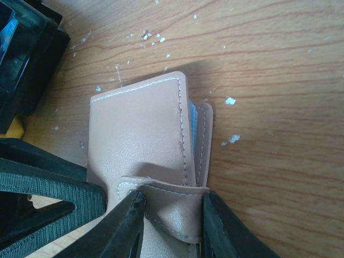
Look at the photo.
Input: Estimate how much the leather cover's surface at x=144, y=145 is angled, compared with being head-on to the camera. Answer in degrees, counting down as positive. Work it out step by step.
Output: Normal (right, down, forward): (-0.56, -0.11, -0.82)
Result: -4
